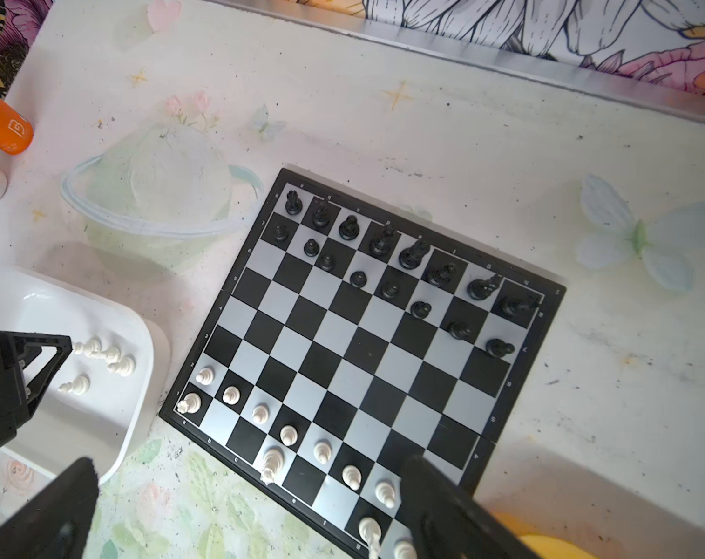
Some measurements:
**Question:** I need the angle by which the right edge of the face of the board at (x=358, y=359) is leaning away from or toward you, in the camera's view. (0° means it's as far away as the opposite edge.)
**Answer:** Away by 7 deg

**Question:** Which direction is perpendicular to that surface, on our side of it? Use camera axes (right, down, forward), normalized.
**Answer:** [0.11, -0.20, -0.97]

